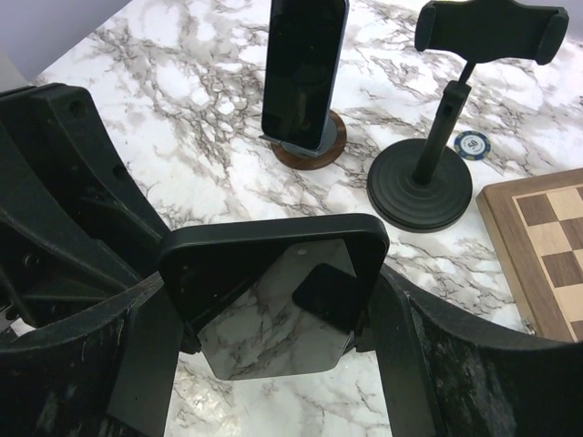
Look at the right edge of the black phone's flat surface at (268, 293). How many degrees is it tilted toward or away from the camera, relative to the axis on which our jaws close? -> 7 degrees away
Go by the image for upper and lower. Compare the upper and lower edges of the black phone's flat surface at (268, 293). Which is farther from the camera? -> lower
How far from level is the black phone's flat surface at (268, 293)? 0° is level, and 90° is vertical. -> 72 degrees
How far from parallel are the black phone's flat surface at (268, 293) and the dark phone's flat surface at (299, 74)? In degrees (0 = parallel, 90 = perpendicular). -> 34 degrees
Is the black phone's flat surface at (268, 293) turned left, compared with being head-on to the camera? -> no
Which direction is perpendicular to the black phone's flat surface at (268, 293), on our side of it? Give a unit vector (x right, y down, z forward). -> [0.12, 0.73, -0.67]
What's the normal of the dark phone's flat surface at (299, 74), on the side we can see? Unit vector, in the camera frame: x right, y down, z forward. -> [-0.42, 0.51, -0.75]
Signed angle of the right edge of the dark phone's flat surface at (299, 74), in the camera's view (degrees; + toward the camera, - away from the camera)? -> 24
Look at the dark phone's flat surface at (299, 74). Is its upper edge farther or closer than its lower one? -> closer
